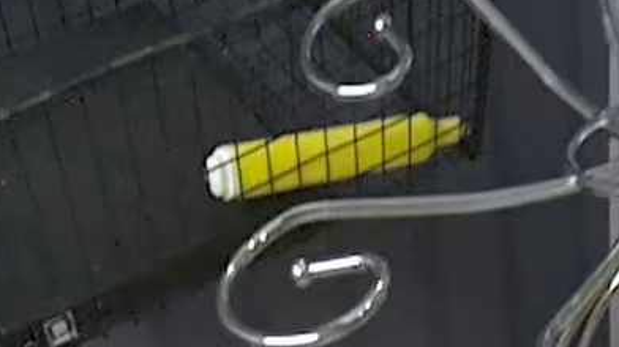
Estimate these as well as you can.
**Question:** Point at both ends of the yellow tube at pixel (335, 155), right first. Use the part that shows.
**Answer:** (464, 131) and (206, 178)

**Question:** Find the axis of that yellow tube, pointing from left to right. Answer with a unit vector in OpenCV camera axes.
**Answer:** [0.82, -0.14, 0.56]

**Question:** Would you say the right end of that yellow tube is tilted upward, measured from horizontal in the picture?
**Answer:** yep

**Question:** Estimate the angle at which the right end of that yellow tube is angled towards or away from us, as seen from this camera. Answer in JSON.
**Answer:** {"direction": "away", "degrees": 35}

